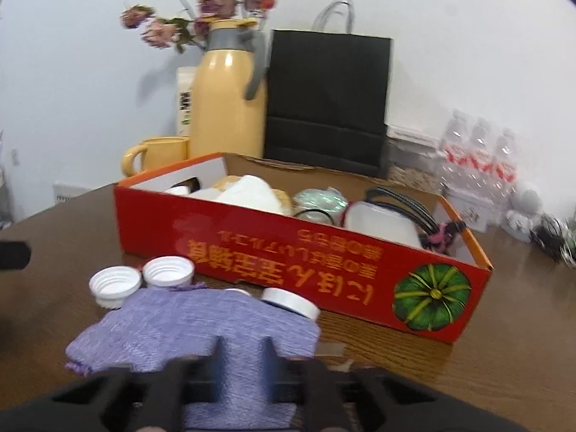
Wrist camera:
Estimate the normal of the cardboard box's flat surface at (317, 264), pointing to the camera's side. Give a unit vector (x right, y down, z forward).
(-0.28, 0.33, -0.90)
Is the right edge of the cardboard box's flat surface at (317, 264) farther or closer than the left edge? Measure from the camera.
closer
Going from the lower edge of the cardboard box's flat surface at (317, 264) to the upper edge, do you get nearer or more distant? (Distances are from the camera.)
nearer
